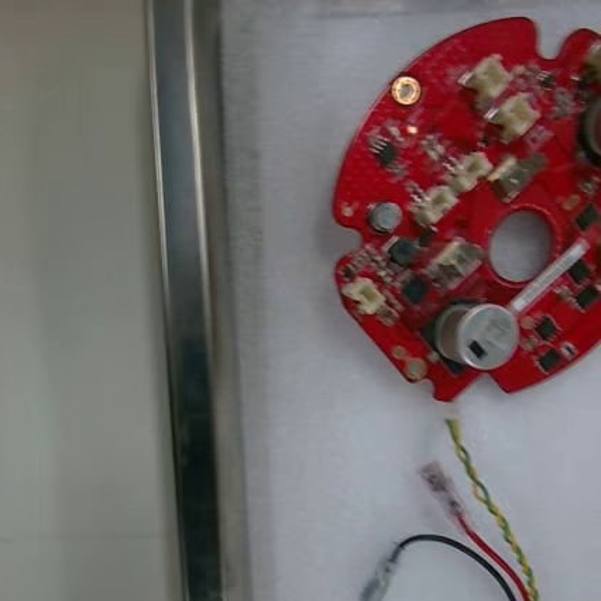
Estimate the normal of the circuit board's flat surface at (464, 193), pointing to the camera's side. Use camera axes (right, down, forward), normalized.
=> (0.09, -0.04, -1.00)
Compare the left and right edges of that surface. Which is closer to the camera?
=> The left edge
